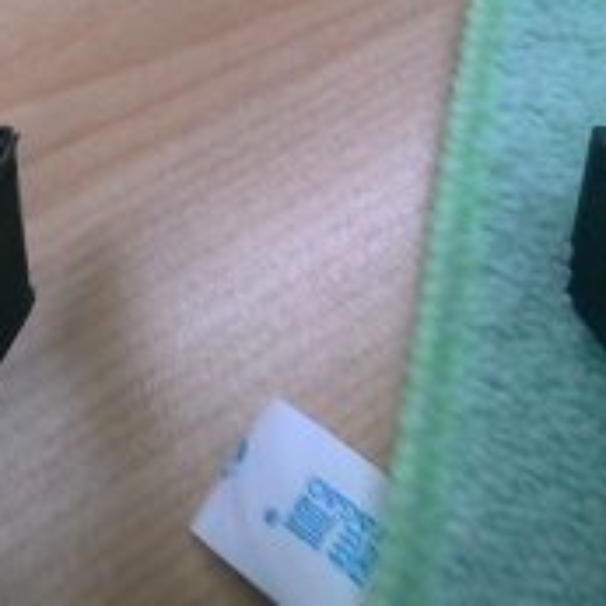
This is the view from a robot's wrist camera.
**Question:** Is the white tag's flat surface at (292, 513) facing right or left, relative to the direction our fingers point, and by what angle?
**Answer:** 9 degrees left

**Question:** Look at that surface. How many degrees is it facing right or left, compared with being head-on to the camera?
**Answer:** 4 degrees left

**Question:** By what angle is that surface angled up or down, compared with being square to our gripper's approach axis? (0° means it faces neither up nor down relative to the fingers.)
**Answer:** 38 degrees up

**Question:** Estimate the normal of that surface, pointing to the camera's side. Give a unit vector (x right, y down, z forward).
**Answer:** x=-0.06, y=-0.20, z=-0.98

